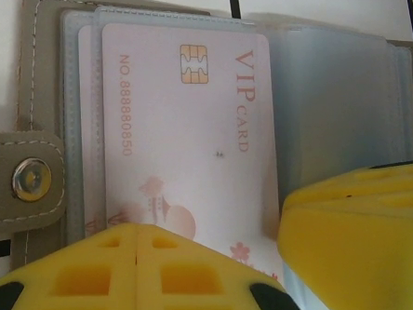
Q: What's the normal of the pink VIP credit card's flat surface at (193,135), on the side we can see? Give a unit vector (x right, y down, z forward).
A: x=0.52, y=-0.04, z=-0.86
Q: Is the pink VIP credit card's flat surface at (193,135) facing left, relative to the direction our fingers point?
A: no
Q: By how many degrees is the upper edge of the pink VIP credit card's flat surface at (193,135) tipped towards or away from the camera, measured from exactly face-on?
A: away from the camera by 5°
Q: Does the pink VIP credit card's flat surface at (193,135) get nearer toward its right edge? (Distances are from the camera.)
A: no
